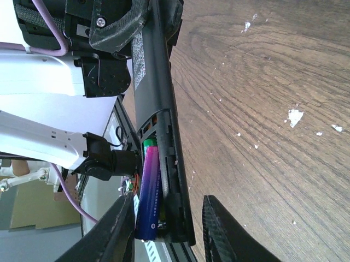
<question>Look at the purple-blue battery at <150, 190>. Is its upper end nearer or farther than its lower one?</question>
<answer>Farther.</answer>
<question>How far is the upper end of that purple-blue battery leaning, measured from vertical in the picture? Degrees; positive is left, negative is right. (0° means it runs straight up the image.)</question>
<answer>-5</answer>
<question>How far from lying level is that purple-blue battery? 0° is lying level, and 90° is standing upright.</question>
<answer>9 degrees.</answer>
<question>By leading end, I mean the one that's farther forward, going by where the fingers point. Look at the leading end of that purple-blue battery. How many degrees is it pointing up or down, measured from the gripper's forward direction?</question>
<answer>39 degrees up.</answer>
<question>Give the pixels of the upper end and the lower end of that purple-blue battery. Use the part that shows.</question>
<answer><154, 146> and <146, 240></answer>
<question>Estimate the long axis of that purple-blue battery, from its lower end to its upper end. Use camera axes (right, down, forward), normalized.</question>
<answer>x=0.04, y=-0.90, z=0.44</answer>
